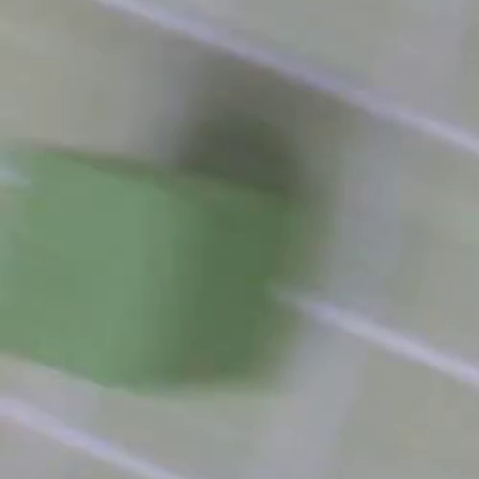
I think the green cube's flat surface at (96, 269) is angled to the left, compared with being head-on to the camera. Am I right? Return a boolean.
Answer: true
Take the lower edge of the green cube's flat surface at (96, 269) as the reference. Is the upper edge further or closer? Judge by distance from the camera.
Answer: closer
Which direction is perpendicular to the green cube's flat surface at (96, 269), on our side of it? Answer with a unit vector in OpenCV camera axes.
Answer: (-0.65, 0.23, -0.72)
